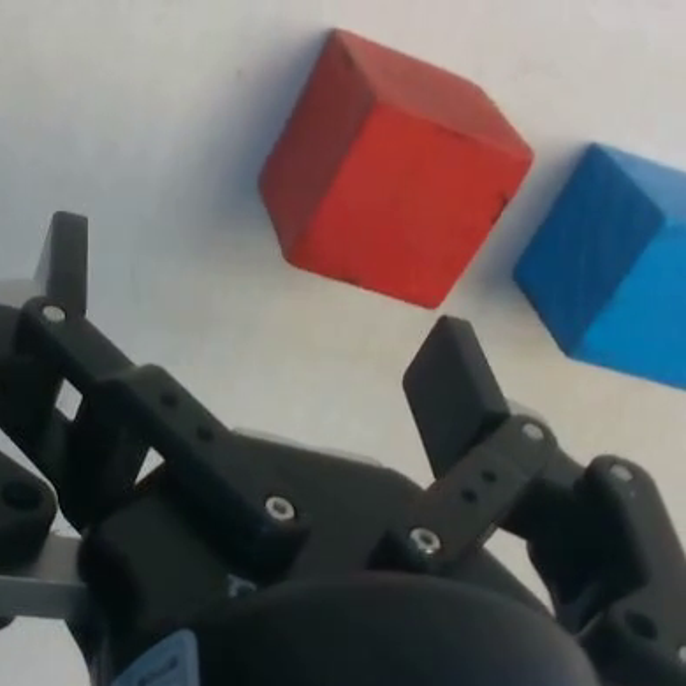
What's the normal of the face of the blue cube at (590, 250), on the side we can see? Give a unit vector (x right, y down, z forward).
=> x=-0.88, y=-0.22, z=-0.43
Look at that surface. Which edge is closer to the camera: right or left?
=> right
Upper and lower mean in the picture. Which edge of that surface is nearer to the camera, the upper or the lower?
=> lower
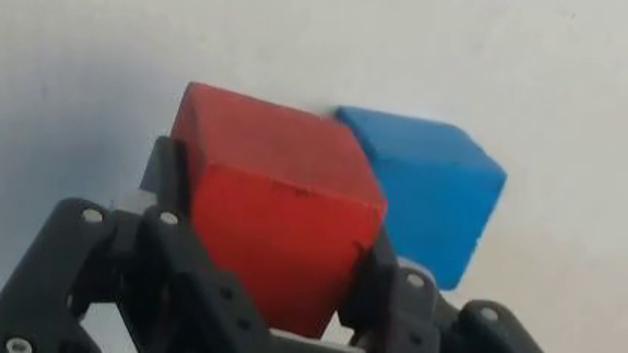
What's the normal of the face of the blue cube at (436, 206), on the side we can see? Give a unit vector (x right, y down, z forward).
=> x=0.25, y=0.41, z=-0.88
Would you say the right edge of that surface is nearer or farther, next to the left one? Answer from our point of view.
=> farther
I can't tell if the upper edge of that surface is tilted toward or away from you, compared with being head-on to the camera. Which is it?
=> toward
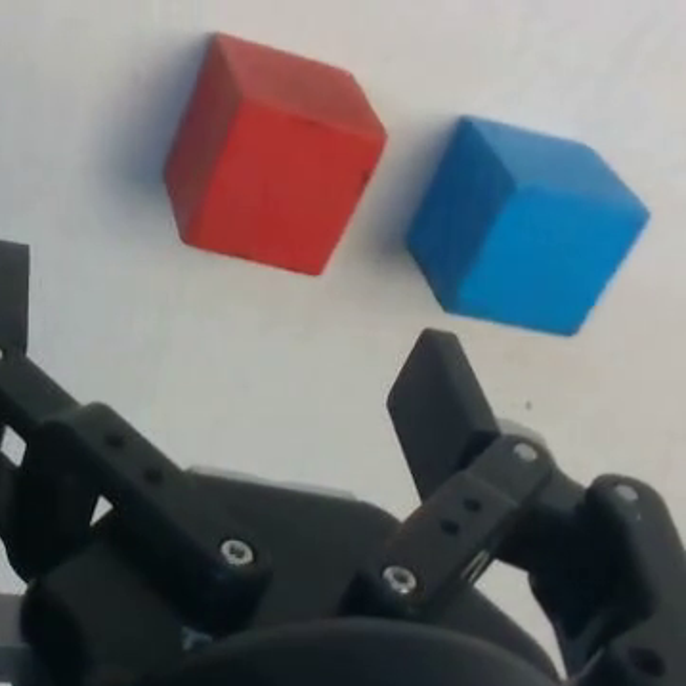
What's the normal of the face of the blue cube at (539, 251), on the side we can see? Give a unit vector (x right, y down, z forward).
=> x=0.23, y=0.58, z=-0.78
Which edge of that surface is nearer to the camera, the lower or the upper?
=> upper
